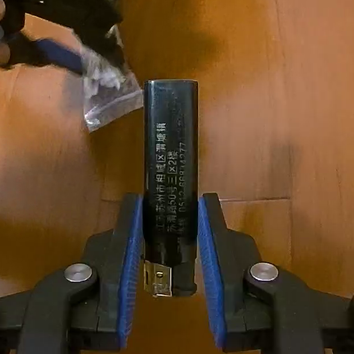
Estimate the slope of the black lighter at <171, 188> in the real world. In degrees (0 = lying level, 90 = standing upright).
21°
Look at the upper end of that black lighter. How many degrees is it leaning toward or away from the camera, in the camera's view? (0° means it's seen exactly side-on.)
Toward by 8°
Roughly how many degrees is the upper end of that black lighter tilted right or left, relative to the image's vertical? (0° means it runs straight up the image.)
Right by 2°
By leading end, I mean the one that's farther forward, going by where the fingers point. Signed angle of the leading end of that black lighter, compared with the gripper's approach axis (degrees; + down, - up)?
-71
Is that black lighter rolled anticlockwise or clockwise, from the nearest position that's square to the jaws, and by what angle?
Clockwise by 1°
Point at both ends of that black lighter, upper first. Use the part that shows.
<174, 79> and <168, 297>
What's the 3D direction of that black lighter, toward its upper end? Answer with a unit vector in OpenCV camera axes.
(0.03, -1.00, -0.10)
